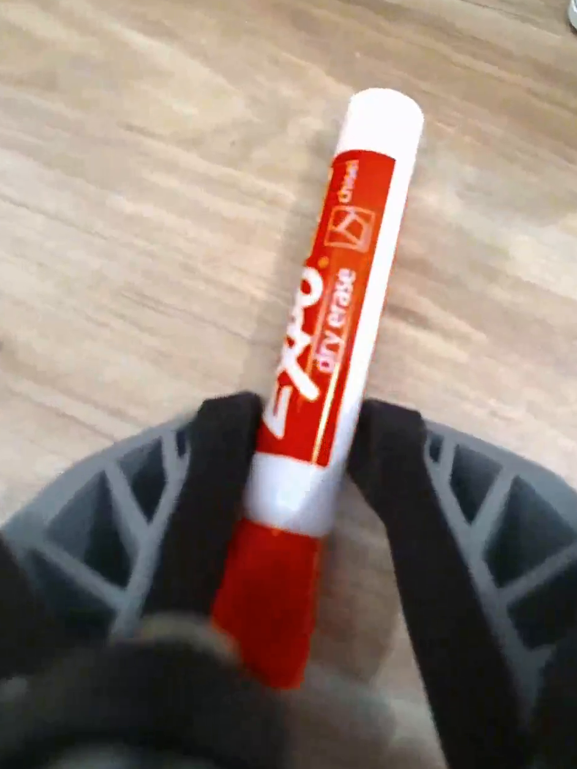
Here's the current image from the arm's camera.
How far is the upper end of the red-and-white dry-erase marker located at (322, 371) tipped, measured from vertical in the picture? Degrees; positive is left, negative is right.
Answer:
-14
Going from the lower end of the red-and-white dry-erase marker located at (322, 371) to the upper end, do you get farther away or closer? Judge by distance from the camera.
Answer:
farther away
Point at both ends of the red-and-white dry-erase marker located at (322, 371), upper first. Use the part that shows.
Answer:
(390, 90) and (246, 680)
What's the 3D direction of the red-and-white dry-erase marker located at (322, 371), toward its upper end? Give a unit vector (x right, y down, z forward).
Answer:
(0.25, -0.96, 0.11)
